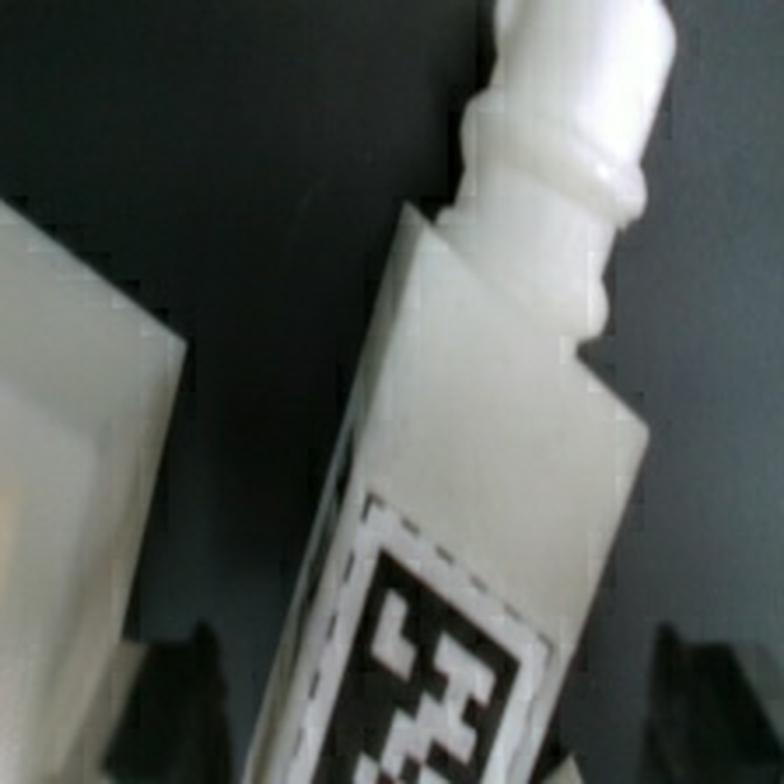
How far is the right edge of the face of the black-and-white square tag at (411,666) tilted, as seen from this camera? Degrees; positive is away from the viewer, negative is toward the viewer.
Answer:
6
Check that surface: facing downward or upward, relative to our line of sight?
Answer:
down
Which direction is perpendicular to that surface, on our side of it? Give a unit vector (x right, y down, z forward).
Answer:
(0.05, 0.23, -0.97)
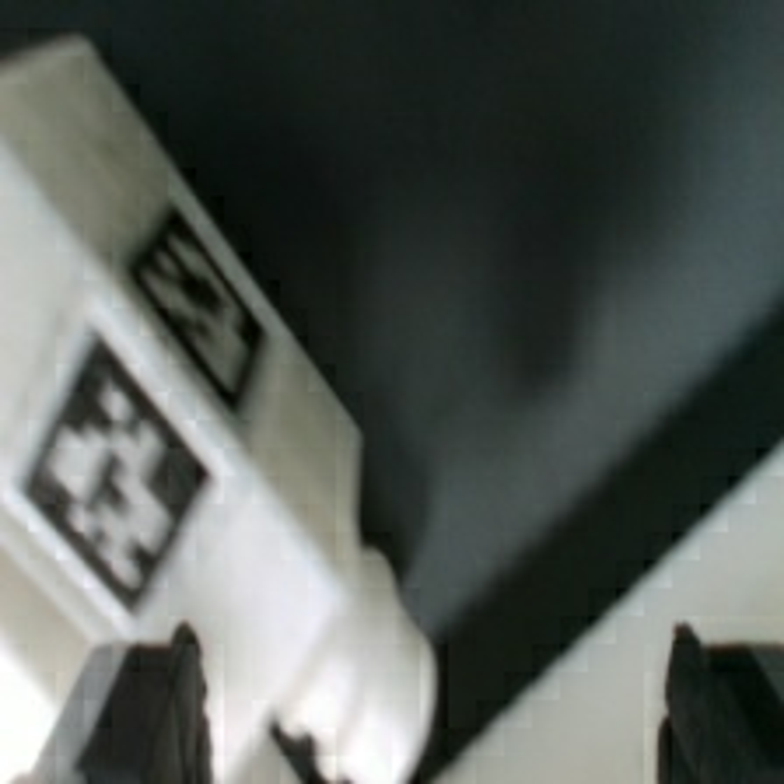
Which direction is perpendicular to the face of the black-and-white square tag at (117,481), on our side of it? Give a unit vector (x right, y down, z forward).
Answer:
(0.02, 0.43, -0.90)
